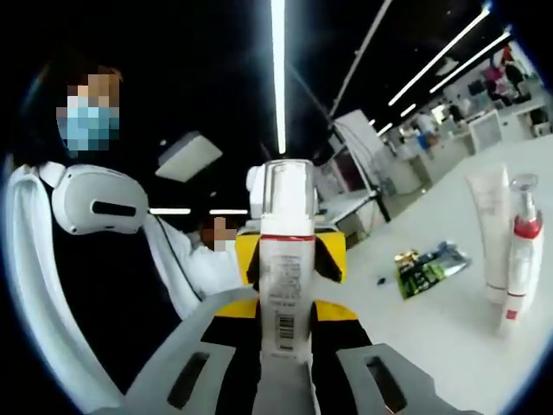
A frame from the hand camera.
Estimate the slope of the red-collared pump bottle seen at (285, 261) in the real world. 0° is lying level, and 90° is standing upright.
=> 58°
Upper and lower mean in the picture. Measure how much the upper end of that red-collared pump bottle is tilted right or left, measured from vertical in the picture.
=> 1° right
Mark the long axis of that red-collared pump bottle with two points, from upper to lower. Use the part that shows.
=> (287, 159) and (284, 361)
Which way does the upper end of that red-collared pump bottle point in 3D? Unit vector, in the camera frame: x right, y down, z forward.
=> (0.02, -0.99, 0.13)
